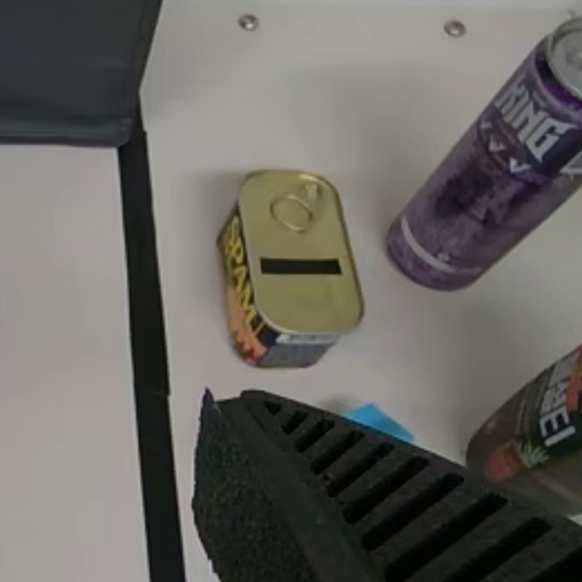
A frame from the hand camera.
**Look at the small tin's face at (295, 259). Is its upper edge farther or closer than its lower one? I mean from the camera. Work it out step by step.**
Normal (right, down, forward): (0.32, -0.50, -0.81)
Result: Farther

